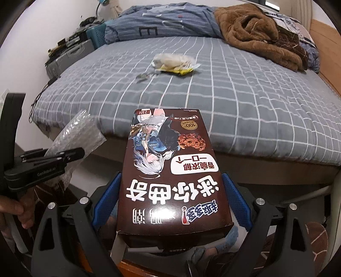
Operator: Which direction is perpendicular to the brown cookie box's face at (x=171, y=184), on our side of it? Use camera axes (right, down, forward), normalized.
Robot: (0.01, -0.70, -0.71)
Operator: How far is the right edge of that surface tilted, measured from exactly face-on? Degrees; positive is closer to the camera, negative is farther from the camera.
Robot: -1
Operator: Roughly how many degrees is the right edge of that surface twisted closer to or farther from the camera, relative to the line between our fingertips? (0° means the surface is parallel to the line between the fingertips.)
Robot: 2 deg farther from the camera
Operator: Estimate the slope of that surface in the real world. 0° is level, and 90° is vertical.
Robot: 9 deg
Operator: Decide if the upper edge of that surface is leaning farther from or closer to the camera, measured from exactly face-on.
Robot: farther from the camera
